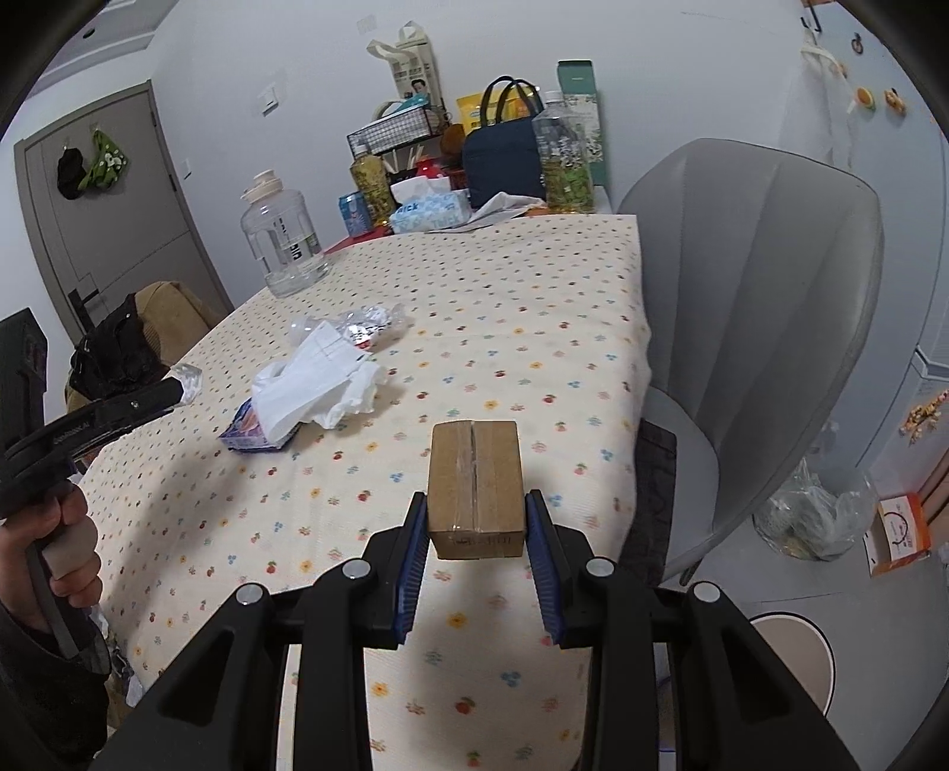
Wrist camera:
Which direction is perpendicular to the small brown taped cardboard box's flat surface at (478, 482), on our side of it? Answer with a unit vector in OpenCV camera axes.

x=-0.04, y=-0.66, z=-0.75

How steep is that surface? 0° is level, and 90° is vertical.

14°

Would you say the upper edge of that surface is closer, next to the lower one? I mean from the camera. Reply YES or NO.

NO

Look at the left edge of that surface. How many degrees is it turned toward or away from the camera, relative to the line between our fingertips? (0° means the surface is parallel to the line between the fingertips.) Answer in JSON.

{"direction": "away", "degrees": 2}

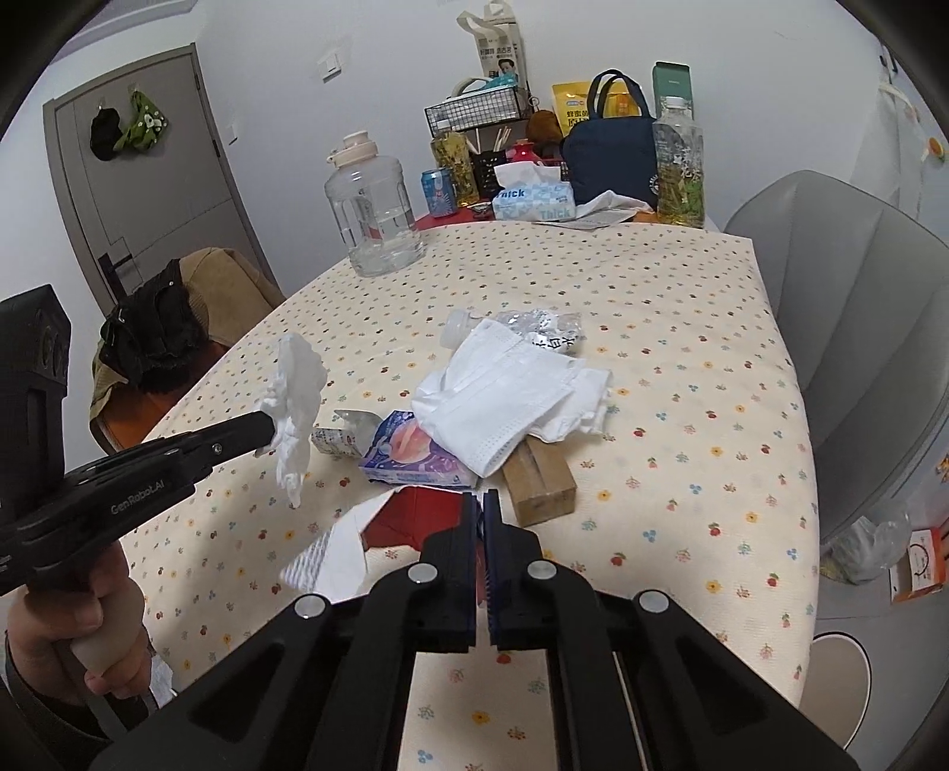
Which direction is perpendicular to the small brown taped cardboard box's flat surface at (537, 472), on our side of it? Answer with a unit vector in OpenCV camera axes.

x=-0.20, y=-0.71, z=-0.68

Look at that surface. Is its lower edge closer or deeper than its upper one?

closer

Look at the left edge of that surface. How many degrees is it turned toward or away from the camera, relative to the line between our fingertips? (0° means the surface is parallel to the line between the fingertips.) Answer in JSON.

{"direction": "away", "degrees": 12}

